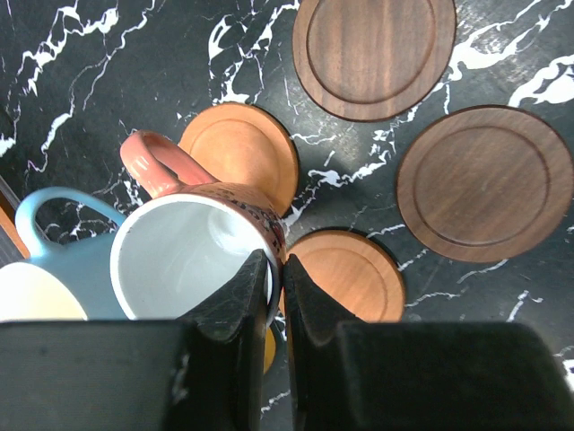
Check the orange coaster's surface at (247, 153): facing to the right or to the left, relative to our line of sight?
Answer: left
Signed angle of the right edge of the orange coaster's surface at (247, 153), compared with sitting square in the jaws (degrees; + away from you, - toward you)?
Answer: -19
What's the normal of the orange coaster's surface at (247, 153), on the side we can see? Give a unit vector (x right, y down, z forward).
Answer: [-0.31, 0.27, -0.91]
